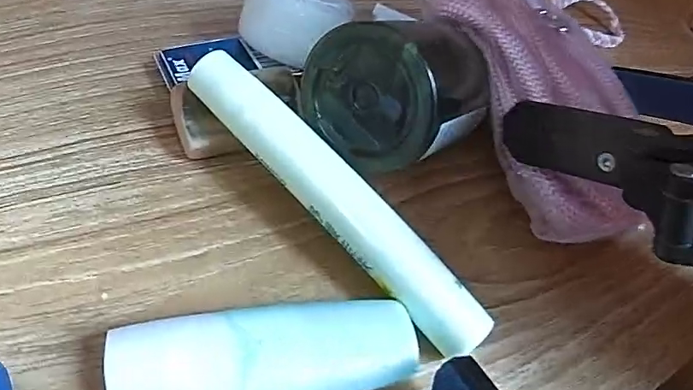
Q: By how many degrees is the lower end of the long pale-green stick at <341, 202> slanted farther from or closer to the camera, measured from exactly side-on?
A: closer by 11°
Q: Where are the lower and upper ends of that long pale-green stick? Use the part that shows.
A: <477, 347> and <198, 62>
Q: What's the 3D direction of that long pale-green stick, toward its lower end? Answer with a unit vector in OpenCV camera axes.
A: [0.70, 0.70, -0.17]
